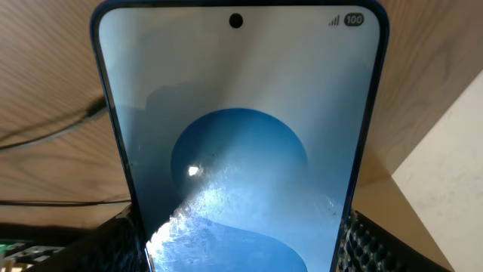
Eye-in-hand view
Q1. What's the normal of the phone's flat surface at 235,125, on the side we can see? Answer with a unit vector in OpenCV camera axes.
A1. x=-0.04, y=0.39, z=-0.92

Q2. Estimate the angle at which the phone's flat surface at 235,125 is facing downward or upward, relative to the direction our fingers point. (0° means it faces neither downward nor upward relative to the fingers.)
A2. 3 deg upward

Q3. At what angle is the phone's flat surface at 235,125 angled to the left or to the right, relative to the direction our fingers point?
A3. 1 deg to the left

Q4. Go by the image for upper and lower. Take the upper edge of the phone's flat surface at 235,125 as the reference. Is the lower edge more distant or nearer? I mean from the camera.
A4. more distant

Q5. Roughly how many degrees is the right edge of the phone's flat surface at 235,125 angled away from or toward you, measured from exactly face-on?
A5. 4 deg toward me

